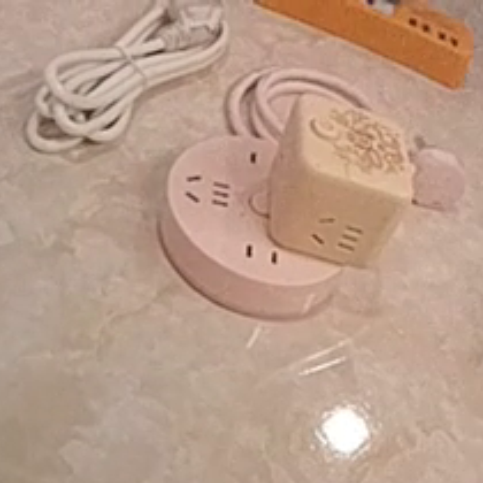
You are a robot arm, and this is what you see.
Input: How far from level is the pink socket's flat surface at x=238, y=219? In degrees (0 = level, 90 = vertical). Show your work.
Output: Normal (right, down, forward): (0.25, -0.62, -0.75)
Up: (0.24, -0.63, -0.74)
Result: 1°.
